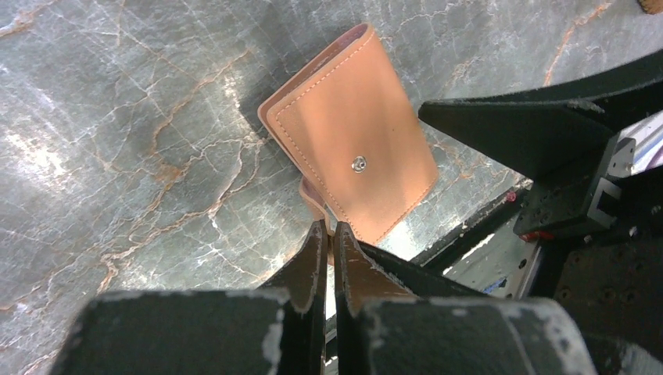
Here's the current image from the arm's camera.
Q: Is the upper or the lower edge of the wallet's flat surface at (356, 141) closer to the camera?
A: the upper edge
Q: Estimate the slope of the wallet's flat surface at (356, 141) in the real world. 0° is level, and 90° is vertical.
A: 1 degree
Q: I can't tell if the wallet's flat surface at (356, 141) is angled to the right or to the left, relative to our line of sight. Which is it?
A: to the right
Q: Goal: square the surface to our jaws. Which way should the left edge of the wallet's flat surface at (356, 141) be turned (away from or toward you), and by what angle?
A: turn it away from me by 31 degrees
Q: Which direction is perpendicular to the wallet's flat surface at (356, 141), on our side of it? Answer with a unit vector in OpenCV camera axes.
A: (0.50, 0.27, -0.82)
